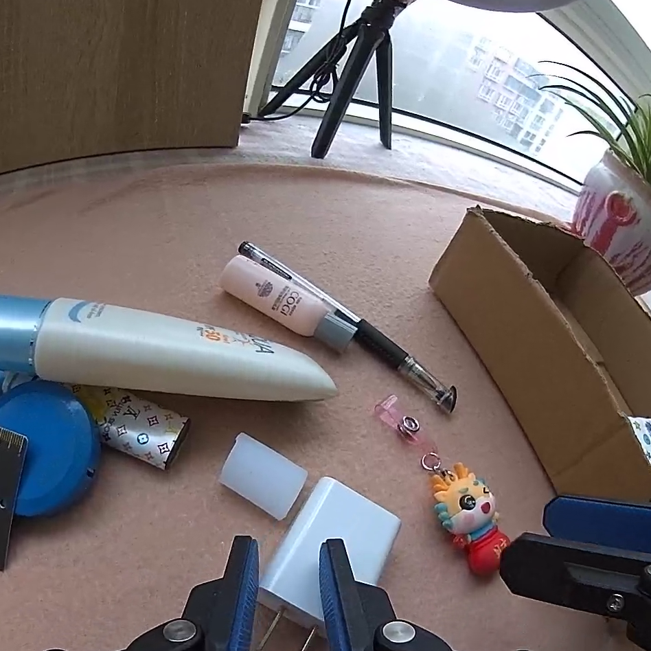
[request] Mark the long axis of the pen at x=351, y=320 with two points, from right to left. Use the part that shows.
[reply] x=455, y=407 and x=242, y=241
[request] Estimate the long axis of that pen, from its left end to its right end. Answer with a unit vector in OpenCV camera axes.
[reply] x=0.76, y=0.60, z=-0.26
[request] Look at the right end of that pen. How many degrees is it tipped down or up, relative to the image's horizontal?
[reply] 38° down
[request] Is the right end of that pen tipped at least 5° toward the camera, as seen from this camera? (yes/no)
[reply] Yes
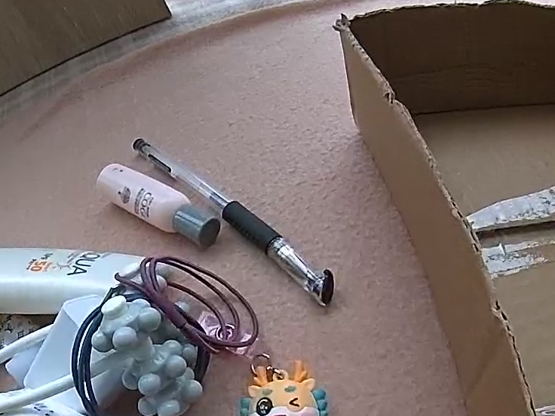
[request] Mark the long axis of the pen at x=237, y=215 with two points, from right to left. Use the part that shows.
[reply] x=333, y=298 and x=134, y=140
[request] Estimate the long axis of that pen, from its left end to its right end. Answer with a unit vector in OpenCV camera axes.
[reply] x=0.67, y=0.50, z=-0.54
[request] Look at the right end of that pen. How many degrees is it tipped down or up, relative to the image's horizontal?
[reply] 39° down
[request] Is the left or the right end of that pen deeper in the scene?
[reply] Left
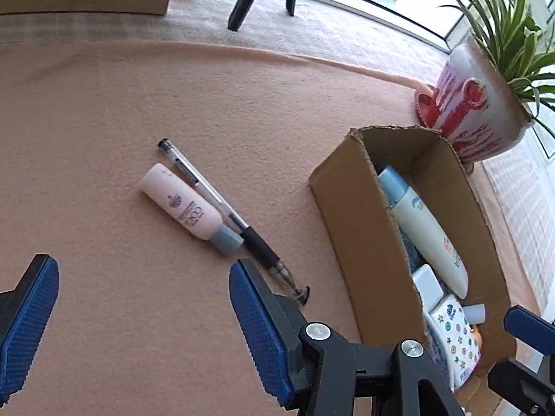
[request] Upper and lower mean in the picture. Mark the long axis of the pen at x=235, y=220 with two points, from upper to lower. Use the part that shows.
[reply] x=160, y=141 and x=307, y=301
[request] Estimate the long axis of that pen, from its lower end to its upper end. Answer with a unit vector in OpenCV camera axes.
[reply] x=-0.69, y=-0.72, z=-0.03
